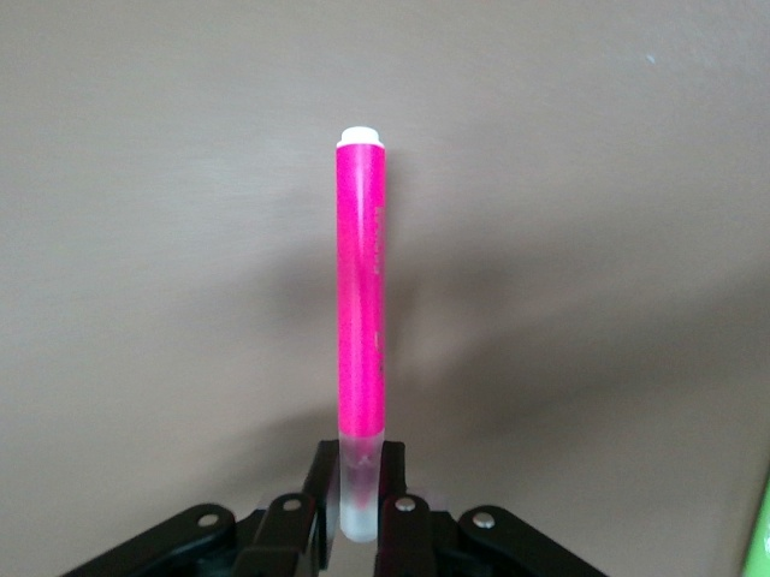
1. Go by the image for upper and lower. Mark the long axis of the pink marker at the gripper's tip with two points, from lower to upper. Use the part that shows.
(360, 541) and (361, 127)
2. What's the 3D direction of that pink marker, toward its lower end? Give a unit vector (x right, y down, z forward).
(-0.01, 0.99, 0.14)
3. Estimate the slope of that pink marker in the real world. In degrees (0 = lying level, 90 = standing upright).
1°
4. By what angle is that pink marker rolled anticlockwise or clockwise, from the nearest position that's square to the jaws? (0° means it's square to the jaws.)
Clockwise by 2°
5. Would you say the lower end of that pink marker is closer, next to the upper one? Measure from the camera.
No
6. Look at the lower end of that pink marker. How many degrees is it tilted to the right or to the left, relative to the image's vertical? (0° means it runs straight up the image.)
0°
